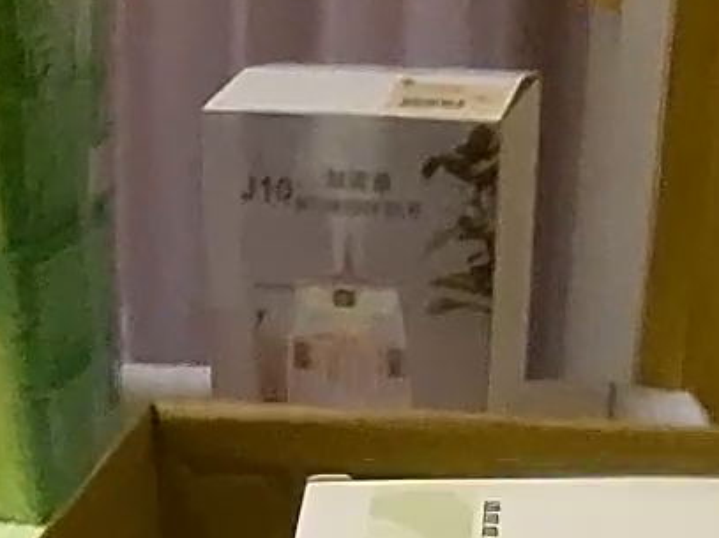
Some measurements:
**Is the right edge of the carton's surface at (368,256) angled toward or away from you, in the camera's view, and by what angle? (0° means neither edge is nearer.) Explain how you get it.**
Normal (right, down, forward): [-0.25, 0.27, -0.93]
Result: toward by 15°

